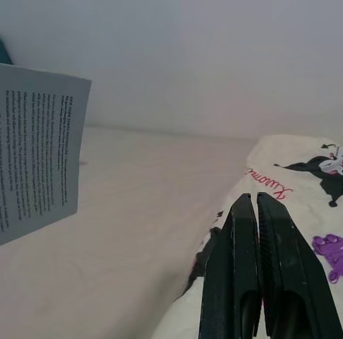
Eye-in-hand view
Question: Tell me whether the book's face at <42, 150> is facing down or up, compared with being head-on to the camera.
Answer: down

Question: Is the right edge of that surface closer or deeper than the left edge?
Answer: deeper

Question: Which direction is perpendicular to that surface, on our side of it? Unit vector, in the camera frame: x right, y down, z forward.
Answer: (0.84, 0.35, -0.42)

